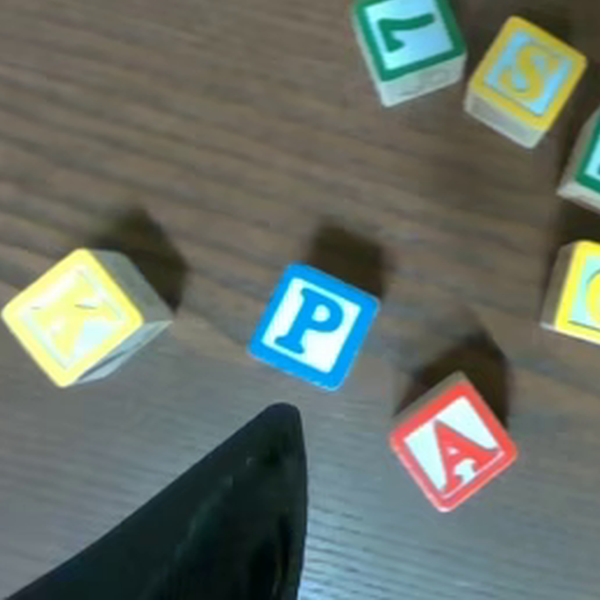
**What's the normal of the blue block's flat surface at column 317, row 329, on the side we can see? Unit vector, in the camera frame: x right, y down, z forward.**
[-0.14, -0.01, -0.99]

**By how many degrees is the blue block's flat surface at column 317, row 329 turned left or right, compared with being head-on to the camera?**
7° left.

